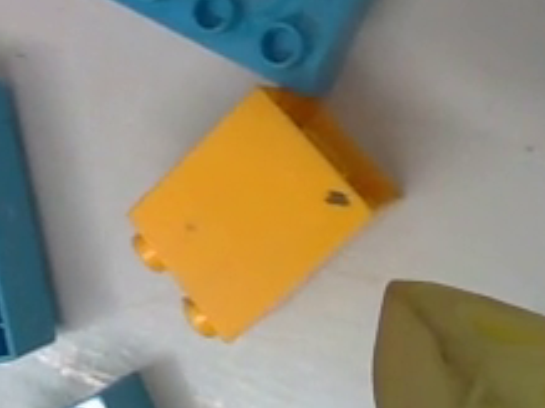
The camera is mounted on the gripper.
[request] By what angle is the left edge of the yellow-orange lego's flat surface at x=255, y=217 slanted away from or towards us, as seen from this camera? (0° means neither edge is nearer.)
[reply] Away by 18 deg
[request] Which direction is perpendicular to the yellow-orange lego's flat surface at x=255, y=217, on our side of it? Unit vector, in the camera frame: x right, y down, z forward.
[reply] [-0.29, 0.08, -0.95]
